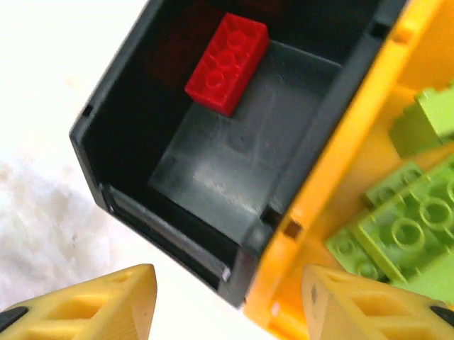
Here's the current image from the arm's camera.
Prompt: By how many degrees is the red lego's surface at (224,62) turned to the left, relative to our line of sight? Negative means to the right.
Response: 13

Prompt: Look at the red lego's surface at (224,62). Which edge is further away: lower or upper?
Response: Upper

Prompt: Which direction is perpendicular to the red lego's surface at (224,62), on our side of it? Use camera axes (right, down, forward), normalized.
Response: [-0.19, -0.13, -0.97]

